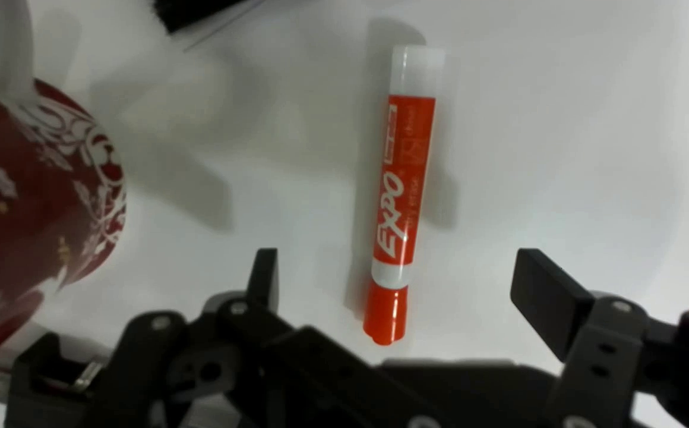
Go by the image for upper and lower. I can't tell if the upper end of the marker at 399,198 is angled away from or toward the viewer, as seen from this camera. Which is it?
toward
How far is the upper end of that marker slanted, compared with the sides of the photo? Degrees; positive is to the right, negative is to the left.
7
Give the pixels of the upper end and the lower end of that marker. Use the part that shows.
418,45 and 380,344
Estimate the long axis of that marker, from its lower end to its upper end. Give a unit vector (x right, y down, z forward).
(0.08, -0.94, -0.33)
